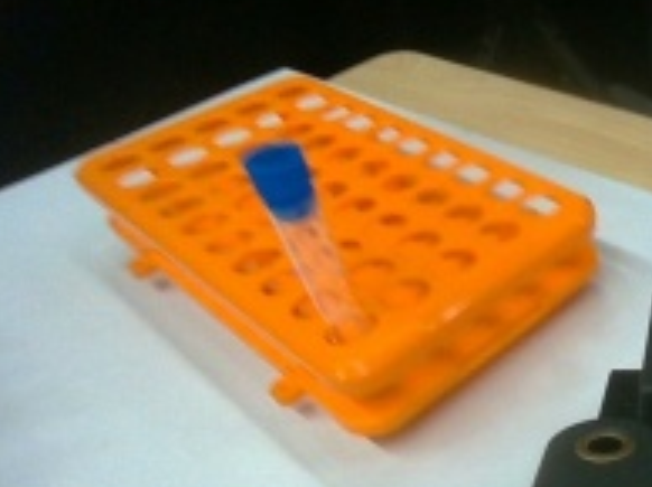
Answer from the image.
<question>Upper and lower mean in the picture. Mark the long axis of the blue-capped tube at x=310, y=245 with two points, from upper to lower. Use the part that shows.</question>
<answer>x=266, y=145 and x=351, y=340</answer>
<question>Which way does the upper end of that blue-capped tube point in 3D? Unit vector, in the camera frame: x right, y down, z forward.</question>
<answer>x=-0.27, y=-0.75, z=-0.60</answer>
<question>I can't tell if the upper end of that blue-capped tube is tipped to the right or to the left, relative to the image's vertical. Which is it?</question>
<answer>Left.</answer>
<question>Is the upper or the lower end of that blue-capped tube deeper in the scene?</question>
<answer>Lower.</answer>
